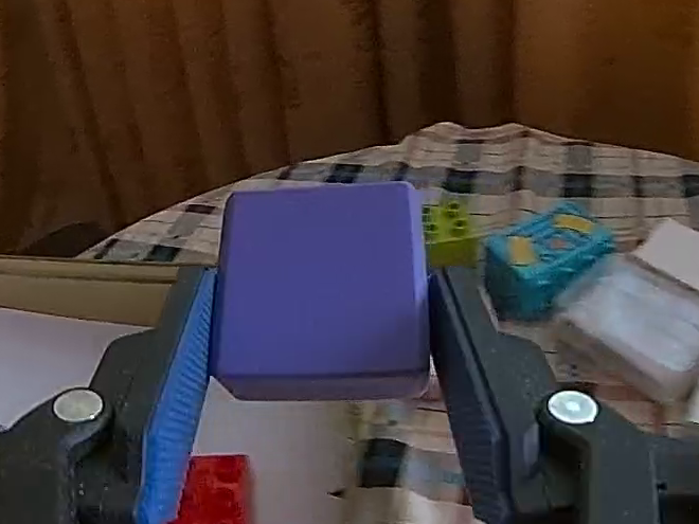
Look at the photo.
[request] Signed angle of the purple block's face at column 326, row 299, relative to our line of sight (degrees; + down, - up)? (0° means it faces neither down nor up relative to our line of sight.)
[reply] -21
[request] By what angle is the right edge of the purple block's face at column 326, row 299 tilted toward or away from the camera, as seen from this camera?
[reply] toward the camera by 5 deg
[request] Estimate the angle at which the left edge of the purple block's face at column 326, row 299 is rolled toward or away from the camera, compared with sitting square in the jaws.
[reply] away from the camera by 6 deg
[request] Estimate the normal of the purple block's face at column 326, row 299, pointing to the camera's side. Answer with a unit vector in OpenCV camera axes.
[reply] x=-0.05, y=-0.42, z=-0.91
